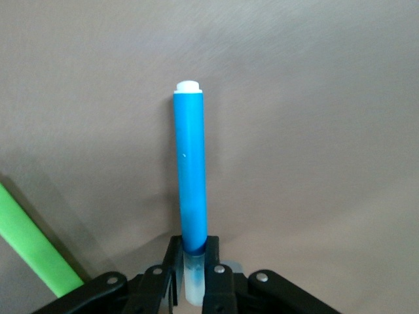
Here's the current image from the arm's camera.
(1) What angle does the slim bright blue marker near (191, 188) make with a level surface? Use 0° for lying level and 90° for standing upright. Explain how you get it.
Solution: Ends: upper (186, 80); lower (197, 305)
Axis, lower to upper (right, down, forward): x=-0.03, y=-0.98, z=-0.21
Up: x=0.16, y=0.22, z=-0.96
Result: 1 degree
